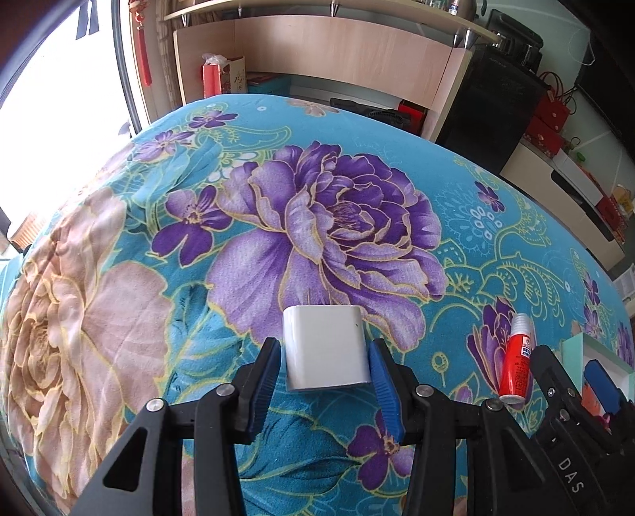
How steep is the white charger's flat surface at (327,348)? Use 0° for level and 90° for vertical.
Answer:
2 deg
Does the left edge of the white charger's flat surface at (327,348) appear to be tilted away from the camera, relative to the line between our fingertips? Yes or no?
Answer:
no
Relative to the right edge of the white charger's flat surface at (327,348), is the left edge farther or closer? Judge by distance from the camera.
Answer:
closer
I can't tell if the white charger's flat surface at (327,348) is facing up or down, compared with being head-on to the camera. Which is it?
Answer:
up
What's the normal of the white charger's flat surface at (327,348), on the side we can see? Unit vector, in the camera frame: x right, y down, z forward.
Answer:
[0.14, -0.55, -0.82]
